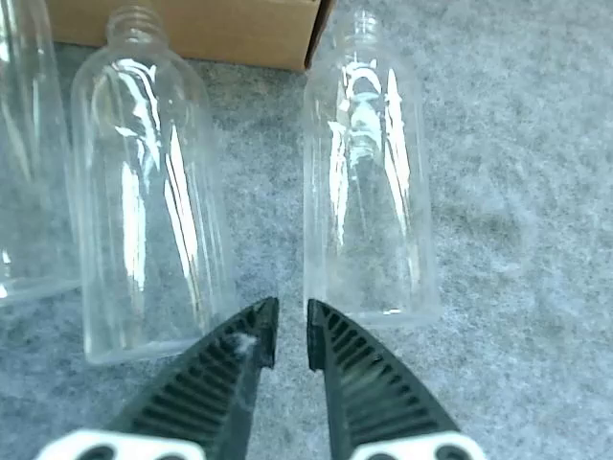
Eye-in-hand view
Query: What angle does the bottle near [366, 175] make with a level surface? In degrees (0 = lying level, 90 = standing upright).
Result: 2°
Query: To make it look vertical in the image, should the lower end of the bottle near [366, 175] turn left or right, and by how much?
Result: turn it 4° left
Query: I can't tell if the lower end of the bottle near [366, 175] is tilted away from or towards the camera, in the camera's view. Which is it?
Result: towards the camera
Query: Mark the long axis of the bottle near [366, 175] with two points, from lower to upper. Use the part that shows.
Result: [378, 325] and [354, 11]
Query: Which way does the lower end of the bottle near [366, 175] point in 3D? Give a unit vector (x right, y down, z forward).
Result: x=0.04, y=0.97, z=-0.23
